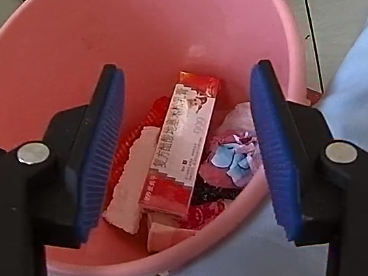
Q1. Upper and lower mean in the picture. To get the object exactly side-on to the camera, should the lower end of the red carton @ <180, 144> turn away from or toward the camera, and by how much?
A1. turn it 22° away from the camera

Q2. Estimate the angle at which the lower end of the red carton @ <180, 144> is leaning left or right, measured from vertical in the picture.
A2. 16° left

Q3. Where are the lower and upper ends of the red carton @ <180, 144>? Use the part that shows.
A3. <160, 214> and <200, 73>

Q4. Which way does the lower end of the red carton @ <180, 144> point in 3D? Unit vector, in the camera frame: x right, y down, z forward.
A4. [-0.24, 0.89, -0.38]

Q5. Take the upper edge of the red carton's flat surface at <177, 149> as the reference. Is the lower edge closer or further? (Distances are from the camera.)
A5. closer

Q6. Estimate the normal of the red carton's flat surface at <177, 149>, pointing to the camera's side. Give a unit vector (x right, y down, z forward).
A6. [-0.05, -0.39, -0.92]

